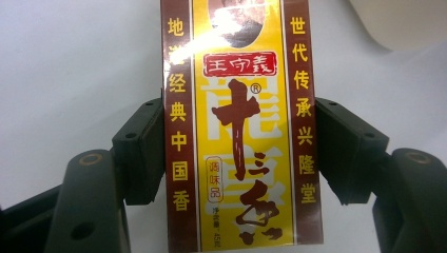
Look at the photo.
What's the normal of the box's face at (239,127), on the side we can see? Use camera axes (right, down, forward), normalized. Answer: (0.07, -0.06, -1.00)
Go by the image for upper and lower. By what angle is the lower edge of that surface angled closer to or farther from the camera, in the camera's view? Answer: 3 degrees closer to the camera
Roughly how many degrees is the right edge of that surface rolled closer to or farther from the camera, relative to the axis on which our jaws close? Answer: 4 degrees farther from the camera
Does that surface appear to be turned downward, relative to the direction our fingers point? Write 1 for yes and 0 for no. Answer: 0
